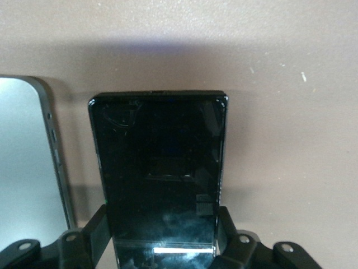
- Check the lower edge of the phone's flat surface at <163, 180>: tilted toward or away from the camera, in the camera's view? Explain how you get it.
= Normal (right, down, forward): [-0.04, 0.35, -0.94]
Result: Away
